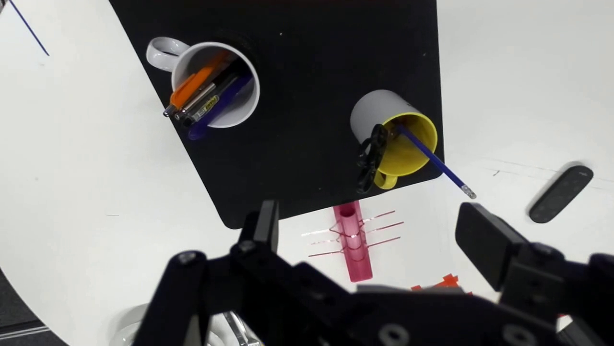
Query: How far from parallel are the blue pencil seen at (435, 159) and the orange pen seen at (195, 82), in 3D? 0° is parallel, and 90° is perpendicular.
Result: 56°.
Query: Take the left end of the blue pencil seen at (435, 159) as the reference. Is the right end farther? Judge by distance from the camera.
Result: No.
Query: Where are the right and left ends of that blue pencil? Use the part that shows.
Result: (475, 198) and (398, 124)
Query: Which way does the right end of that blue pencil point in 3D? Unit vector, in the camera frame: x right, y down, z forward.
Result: [0.54, 0.71, -0.46]
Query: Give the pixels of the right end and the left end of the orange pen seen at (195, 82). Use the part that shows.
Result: (227, 50) and (162, 114)
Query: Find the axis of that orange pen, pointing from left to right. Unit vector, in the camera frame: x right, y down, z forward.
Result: [0.39, -0.73, 0.56]
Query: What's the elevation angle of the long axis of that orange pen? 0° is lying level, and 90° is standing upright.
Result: 55°.
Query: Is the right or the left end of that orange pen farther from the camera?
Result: The right end.
